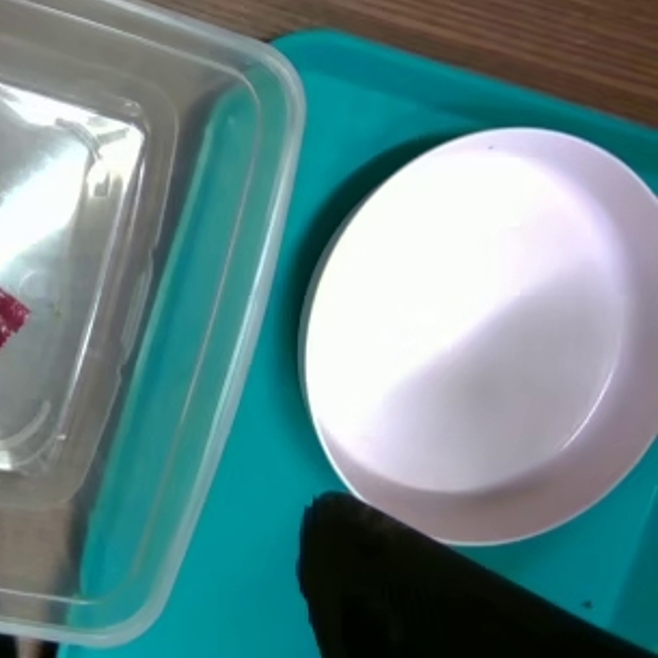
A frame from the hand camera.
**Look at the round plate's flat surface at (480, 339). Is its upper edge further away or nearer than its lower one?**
Nearer

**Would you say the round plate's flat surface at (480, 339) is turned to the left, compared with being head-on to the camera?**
No

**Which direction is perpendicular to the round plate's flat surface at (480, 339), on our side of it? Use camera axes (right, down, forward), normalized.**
(0.54, 0.17, -0.83)

